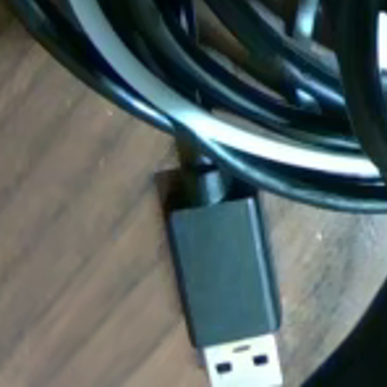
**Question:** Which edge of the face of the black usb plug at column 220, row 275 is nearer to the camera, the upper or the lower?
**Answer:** The upper edge

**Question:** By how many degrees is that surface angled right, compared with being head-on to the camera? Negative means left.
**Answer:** -7

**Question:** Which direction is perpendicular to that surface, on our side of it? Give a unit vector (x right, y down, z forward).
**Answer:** (-0.13, 0.51, -0.85)

